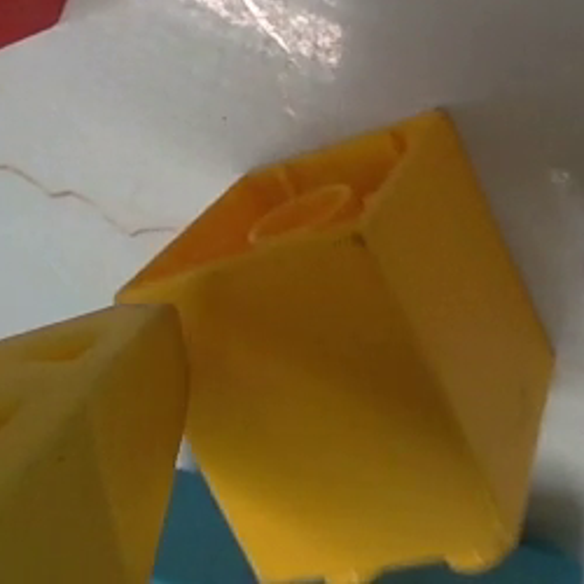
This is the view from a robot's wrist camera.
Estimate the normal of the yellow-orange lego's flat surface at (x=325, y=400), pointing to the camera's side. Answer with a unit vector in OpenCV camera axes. x=-0.37, y=0.50, z=-0.79
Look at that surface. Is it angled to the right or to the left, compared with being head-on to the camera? to the left
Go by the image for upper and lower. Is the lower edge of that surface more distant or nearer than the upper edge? more distant
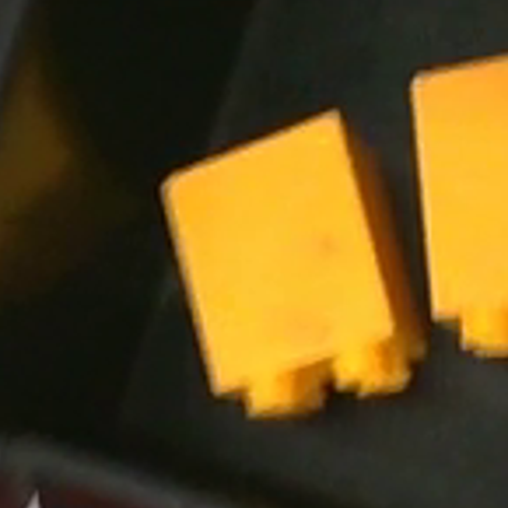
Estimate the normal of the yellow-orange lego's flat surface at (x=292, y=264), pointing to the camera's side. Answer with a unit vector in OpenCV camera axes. x=-0.31, y=-0.19, z=-0.93
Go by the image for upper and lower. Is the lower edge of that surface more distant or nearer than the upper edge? nearer
